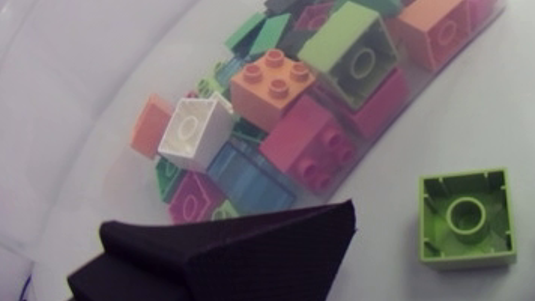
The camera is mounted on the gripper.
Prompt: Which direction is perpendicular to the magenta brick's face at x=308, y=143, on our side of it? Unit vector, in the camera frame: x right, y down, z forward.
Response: (0.50, 0.49, -0.72)

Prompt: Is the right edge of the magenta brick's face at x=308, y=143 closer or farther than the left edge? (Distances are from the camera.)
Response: farther

